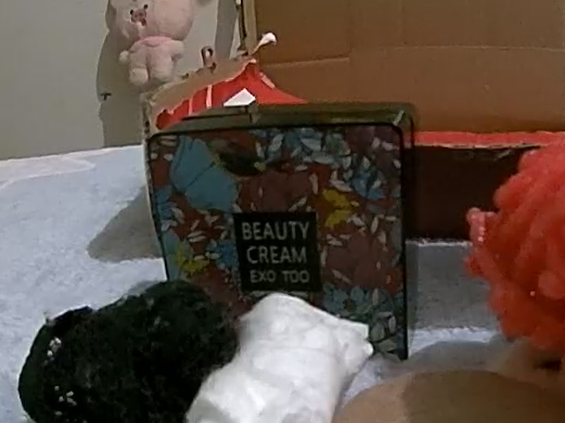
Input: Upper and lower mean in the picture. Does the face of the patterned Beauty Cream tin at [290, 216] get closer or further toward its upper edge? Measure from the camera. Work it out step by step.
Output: Normal (right, down, forward): (-0.27, 0.29, -0.92)
Result: Closer.
